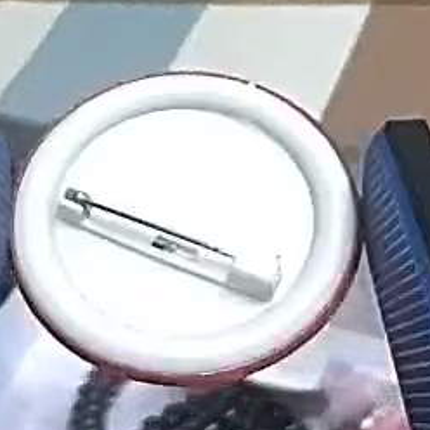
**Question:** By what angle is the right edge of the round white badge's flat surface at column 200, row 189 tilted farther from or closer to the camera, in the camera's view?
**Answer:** 4° closer.

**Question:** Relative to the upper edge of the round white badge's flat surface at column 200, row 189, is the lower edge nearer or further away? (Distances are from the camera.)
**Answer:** Nearer.

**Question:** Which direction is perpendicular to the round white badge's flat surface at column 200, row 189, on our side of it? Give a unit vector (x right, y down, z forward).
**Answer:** (-0.06, -0.40, -0.91)

